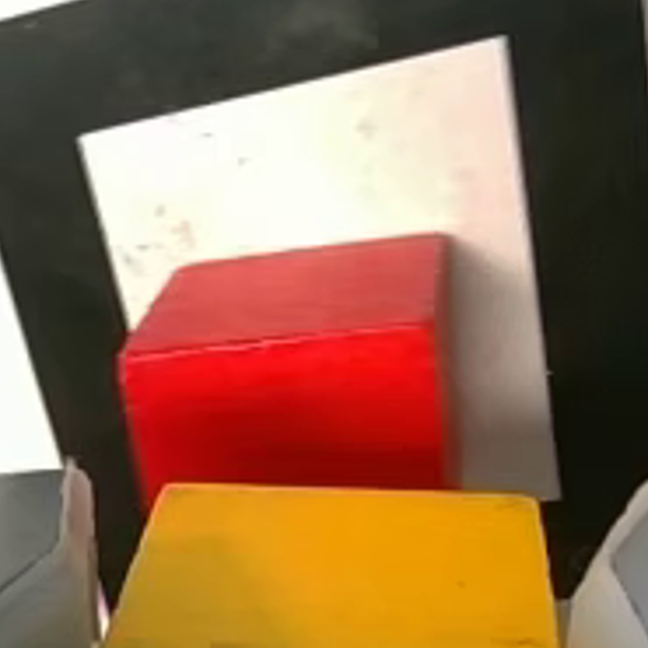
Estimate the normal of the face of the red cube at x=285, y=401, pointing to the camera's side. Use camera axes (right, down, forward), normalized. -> (-0.10, 0.31, -0.95)
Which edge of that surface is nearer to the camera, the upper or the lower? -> upper
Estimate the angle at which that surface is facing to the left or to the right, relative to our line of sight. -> 8° left
